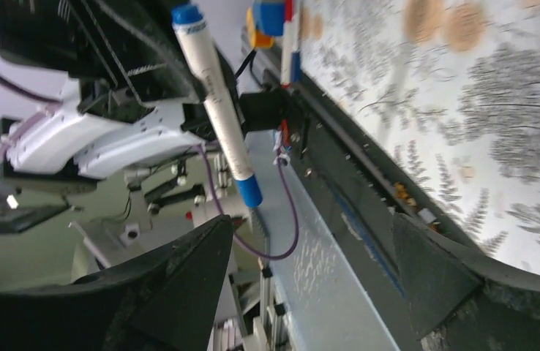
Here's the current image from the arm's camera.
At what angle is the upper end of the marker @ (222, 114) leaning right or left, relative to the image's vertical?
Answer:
20° left
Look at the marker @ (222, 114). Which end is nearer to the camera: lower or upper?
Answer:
upper
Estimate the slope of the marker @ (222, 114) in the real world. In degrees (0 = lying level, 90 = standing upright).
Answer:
15°
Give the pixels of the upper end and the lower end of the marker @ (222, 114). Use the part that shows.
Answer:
(183, 5) and (256, 206)
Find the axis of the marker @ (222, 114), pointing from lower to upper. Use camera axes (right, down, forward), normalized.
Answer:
(-0.20, -0.71, -0.67)
